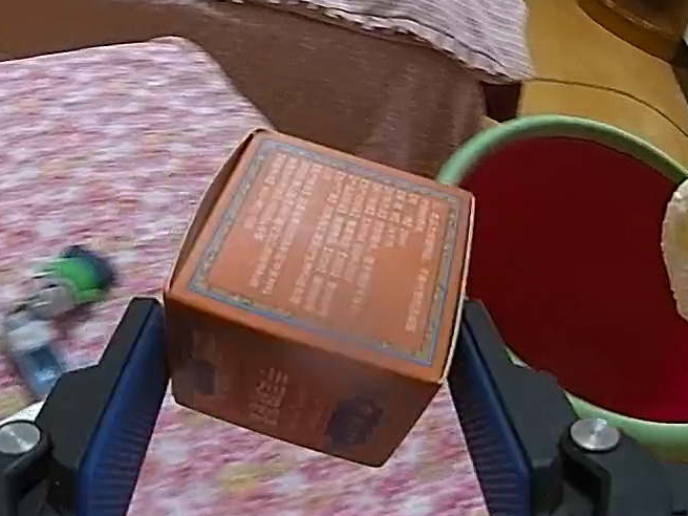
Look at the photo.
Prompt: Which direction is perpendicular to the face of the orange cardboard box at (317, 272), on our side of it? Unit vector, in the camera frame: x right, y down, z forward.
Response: (0.16, -0.53, -0.83)

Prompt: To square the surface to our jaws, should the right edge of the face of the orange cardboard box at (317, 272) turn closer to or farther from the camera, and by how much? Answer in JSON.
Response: {"turn": "closer", "degrees": 6}

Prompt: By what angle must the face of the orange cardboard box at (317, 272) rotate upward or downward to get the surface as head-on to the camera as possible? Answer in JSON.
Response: {"turn": "down", "degrees": 31}

